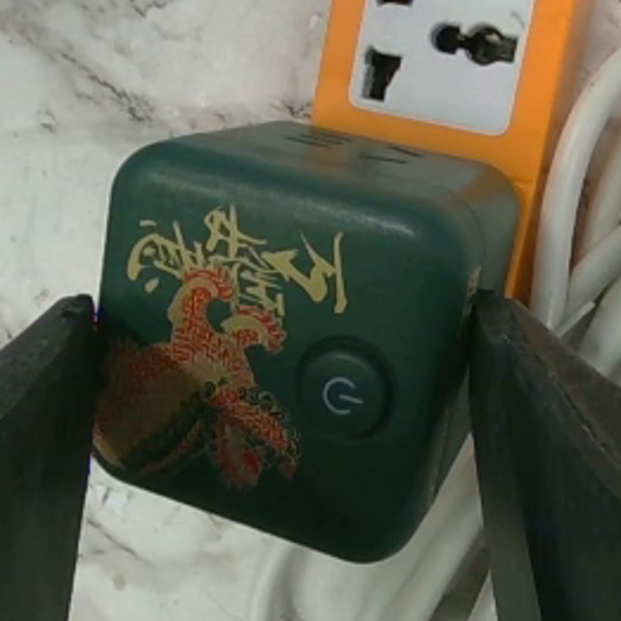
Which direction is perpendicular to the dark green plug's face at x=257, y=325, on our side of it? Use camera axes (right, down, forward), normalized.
x=-0.33, y=0.21, z=-0.92

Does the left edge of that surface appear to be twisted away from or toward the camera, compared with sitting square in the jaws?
Away from the camera.

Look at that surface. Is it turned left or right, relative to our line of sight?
Left.

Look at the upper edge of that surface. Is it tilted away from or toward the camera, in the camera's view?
Toward the camera.

